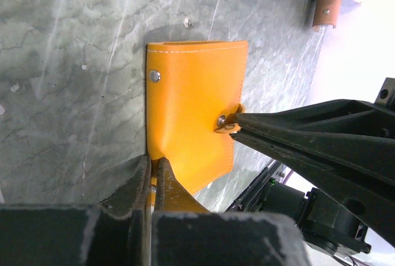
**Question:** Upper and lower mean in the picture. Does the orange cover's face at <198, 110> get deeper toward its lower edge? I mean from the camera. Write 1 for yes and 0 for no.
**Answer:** 1

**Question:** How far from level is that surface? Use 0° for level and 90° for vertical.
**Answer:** 11°

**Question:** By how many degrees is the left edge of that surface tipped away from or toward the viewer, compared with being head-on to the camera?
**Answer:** Toward the viewer by 48°

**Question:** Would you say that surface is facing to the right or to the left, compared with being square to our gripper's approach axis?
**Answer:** To the right

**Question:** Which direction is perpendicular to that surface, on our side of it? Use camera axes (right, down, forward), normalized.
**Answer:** (0.70, 0.36, -0.62)

